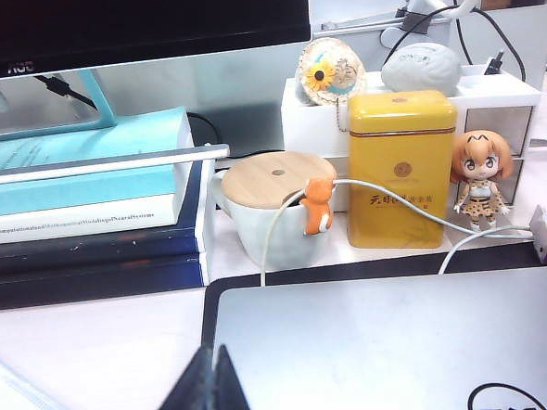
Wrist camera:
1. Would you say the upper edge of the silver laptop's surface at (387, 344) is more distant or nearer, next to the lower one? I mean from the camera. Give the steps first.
Normal (right, down, forward): [-0.08, -0.86, -0.51]
Result: more distant
